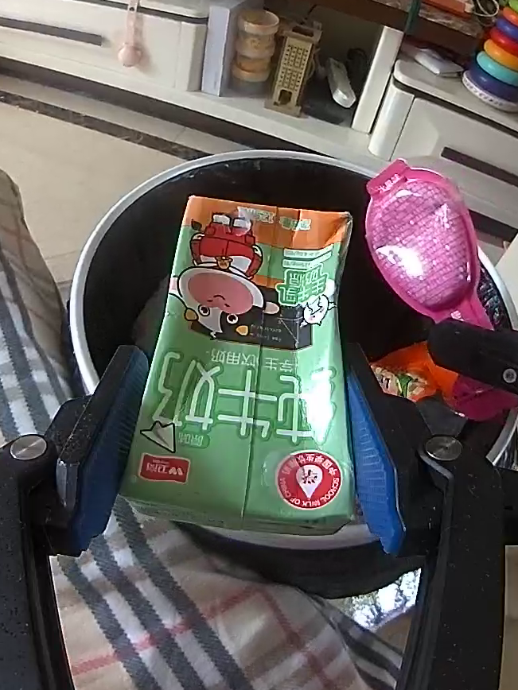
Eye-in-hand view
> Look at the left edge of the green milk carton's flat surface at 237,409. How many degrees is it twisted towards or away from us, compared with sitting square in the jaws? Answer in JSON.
{"direction": "none", "degrees": 0}
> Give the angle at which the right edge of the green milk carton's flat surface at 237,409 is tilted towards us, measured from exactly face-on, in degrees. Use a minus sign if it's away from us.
-1
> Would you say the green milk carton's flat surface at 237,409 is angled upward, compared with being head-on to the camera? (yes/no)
Yes.
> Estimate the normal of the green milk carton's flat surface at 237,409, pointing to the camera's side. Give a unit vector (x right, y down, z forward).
(0.05, -0.46, -0.89)
